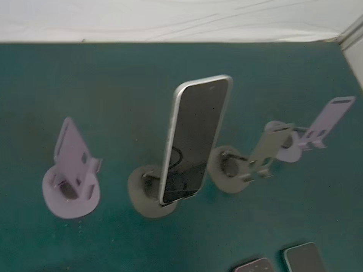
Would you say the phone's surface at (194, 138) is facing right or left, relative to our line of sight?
right
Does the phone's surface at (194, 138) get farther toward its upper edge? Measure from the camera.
no
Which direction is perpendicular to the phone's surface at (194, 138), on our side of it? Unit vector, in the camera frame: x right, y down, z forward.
(0.62, 0.43, -0.66)
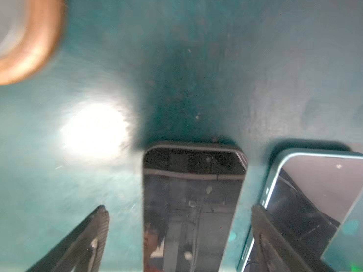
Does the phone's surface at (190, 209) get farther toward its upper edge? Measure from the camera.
no
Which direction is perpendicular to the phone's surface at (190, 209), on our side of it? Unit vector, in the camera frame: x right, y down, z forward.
(0.04, 0.44, -0.90)
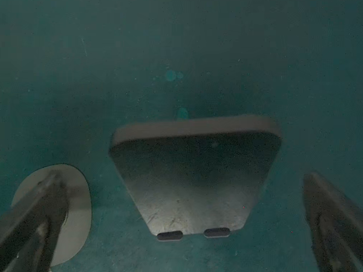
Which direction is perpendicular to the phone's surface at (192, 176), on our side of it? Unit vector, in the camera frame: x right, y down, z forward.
(0.03, 0.88, -0.48)
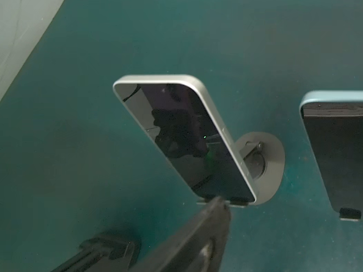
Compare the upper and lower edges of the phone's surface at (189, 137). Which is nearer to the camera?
upper
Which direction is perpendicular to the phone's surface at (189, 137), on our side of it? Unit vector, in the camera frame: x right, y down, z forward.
(-0.51, 0.71, -0.48)
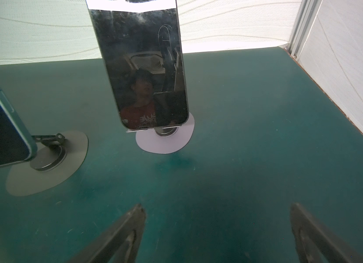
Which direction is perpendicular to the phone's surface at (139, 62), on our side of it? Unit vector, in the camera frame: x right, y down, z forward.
(-0.01, 0.41, -0.91)
